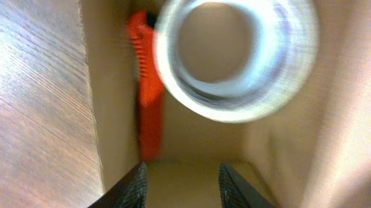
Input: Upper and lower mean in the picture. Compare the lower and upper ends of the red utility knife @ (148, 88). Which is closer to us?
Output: the upper end
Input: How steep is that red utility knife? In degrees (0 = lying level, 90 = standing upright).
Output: 4°
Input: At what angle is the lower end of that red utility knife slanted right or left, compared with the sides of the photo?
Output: right by 5°
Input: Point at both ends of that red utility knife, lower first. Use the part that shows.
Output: (154, 160) and (141, 11)
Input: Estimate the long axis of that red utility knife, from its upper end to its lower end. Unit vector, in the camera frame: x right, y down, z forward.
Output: x=0.01, y=0.93, z=0.36
